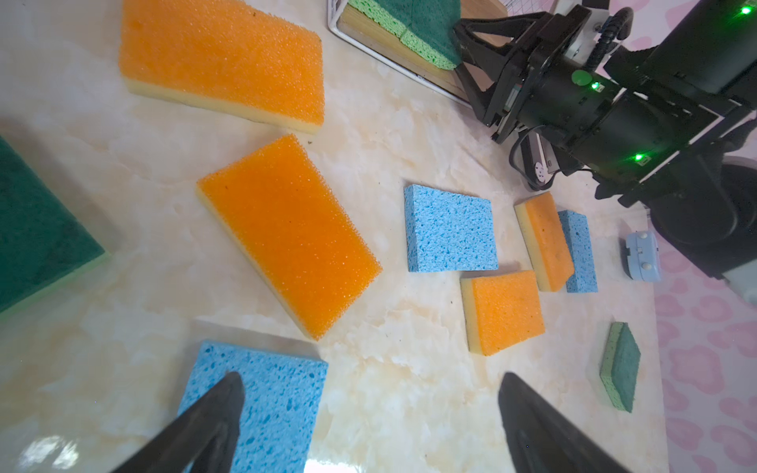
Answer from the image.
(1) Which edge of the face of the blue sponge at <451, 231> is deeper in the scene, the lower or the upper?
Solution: the upper edge
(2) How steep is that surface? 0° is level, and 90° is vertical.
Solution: 0°
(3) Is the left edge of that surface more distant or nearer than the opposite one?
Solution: nearer
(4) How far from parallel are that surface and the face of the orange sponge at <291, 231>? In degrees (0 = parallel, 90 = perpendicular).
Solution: 1°
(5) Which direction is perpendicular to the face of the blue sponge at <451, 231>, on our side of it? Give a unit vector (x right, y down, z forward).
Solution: (0.56, -0.16, -0.82)
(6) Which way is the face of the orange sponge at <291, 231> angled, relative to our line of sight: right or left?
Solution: right
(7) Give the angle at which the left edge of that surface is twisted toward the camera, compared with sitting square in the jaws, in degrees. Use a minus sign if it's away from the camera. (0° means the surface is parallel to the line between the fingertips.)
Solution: 32
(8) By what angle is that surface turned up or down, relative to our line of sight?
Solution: 11° up
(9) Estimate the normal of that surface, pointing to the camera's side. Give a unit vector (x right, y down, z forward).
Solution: (0.58, -0.17, -0.80)
